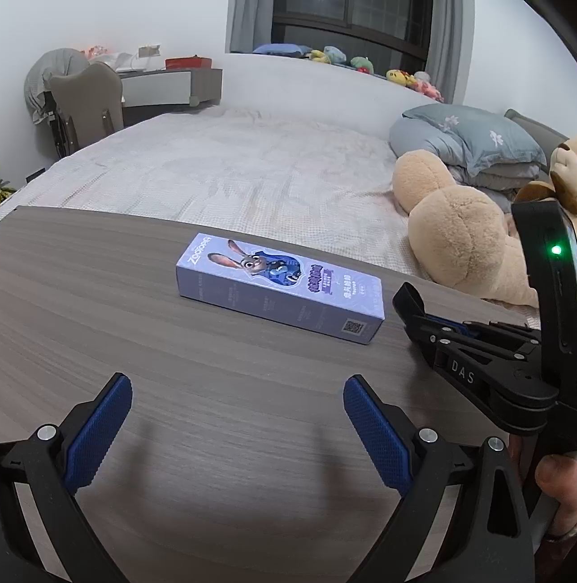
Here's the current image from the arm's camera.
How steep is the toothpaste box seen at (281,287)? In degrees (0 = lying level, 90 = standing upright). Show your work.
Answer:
Ends: left (177,259); right (384,317)
Axis, right to left (right, down, forward): (-0.96, -0.27, 0.00)
Up: (0.19, -0.69, -0.70)
Result: 0 deg.
